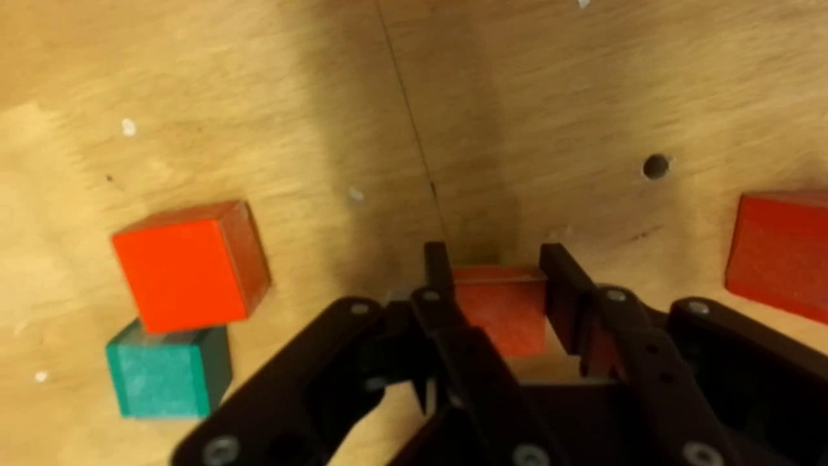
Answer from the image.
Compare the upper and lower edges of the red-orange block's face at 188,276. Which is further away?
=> Lower
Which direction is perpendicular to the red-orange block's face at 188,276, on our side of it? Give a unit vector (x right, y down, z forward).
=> x=0.01, y=0.30, z=-0.95
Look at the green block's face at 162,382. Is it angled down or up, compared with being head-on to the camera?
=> Down
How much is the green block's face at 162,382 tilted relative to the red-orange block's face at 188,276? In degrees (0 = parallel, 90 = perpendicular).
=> 1°
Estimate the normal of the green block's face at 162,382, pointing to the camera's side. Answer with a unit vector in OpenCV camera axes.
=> x=0.00, y=0.32, z=-0.95
